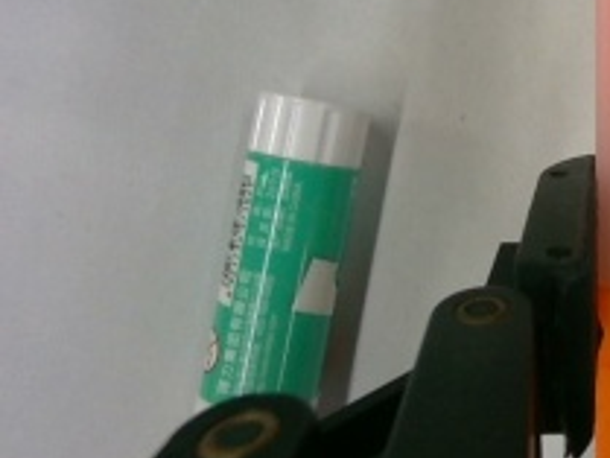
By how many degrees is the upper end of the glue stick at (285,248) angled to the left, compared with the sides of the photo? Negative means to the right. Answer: -12
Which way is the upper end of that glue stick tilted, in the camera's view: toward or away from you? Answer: toward me
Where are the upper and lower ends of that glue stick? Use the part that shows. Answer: (318,101) and (251,408)
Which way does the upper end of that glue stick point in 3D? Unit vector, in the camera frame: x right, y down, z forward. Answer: x=0.17, y=-0.97, z=-0.15
